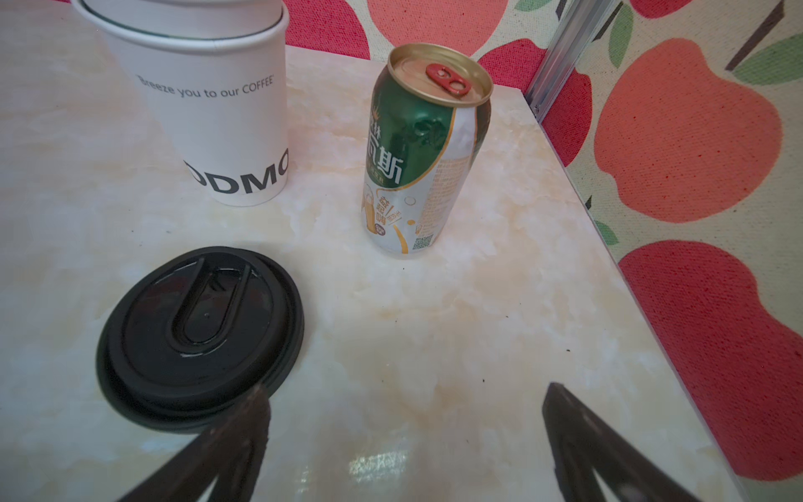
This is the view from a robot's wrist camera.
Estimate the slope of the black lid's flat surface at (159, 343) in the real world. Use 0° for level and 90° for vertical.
0°.
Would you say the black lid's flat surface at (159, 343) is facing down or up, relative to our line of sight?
Up.
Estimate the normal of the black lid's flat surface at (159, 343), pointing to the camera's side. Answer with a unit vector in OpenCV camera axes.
x=0.20, y=-0.53, z=-0.82
